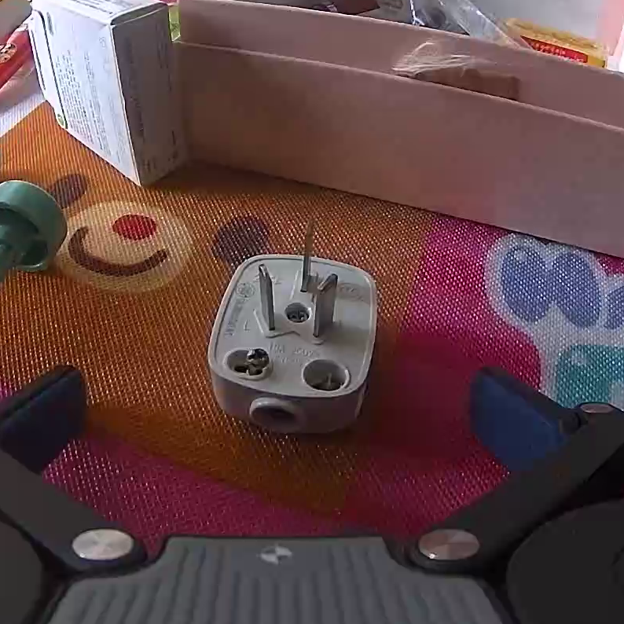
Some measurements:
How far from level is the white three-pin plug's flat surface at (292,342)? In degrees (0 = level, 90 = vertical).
1°
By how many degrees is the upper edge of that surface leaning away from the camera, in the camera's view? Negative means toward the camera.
37
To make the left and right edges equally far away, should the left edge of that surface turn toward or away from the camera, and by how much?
0°
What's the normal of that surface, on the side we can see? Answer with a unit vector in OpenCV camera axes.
x=0.03, y=-0.64, z=-0.77
